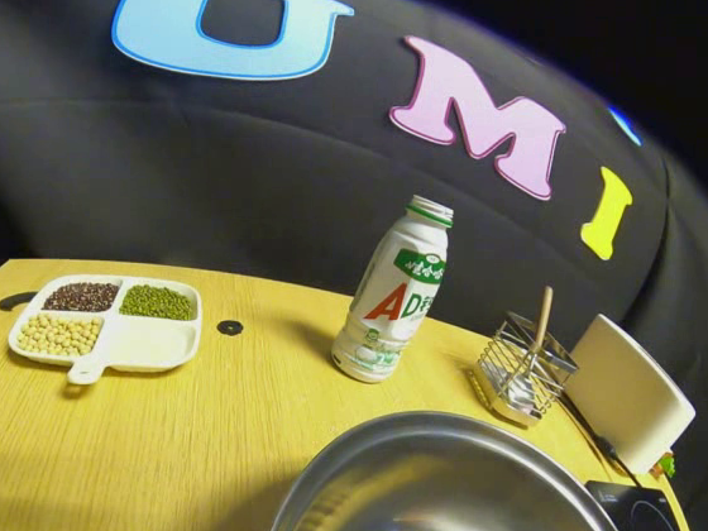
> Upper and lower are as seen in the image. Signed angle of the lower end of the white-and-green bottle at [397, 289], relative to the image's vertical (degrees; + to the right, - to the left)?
-24
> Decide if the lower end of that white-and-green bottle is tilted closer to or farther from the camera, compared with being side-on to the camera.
farther
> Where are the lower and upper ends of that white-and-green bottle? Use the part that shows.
[354, 377] and [431, 201]
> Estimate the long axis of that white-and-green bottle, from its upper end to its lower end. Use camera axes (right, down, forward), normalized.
x=-0.34, y=0.93, z=0.13
